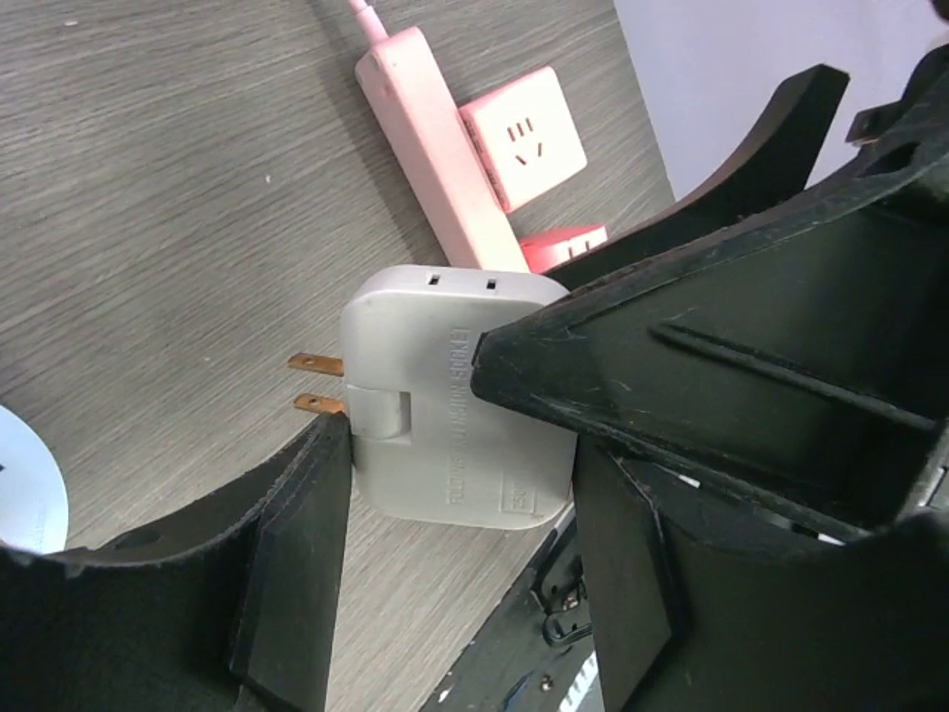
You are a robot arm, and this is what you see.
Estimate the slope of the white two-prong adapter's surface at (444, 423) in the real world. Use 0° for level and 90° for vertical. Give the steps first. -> Normal (right, down, forward): (-0.11, 0.42, -0.90)
Up: (0.69, -0.03, -0.73)
Result: 56°
